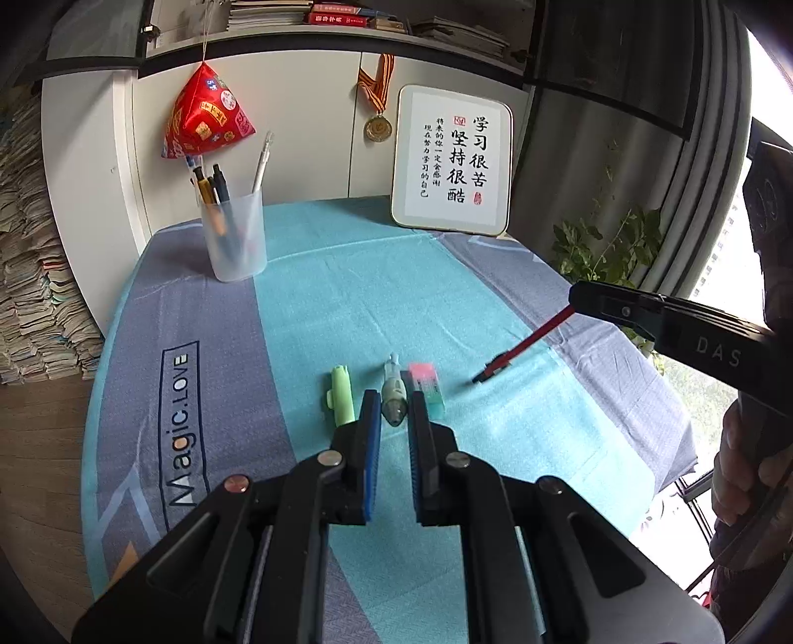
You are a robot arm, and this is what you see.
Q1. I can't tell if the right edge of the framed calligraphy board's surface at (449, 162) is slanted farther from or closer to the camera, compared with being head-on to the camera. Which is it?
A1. Farther

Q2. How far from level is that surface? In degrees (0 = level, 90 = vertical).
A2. 65 degrees

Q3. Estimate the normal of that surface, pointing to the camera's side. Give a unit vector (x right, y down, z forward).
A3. (0.14, 0.29, -0.95)

